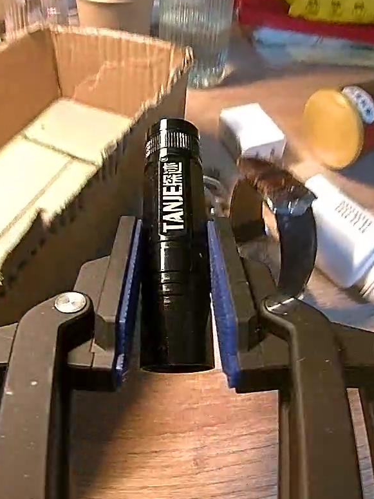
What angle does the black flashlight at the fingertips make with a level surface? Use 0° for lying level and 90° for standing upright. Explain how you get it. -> Ends: upper (175, 117); lower (176, 373)
Axis, lower to upper (right, down, forward): (-0.02, -0.90, 0.44)
Up: (0.09, -0.54, -0.84)
Result: 7 degrees
